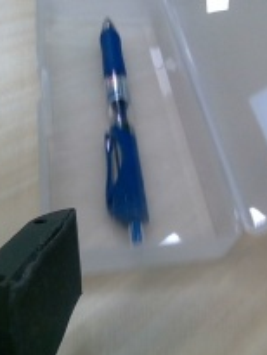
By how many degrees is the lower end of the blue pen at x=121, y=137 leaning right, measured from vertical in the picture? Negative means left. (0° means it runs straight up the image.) 5
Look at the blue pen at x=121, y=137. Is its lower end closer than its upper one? Yes.
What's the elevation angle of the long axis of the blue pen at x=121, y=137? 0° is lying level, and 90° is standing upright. 1°.
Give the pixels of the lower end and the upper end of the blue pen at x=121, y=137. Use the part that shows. x=131, y=244 and x=110, y=19
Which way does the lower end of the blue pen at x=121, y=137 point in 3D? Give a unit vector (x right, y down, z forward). [0.08, 0.80, -0.60]
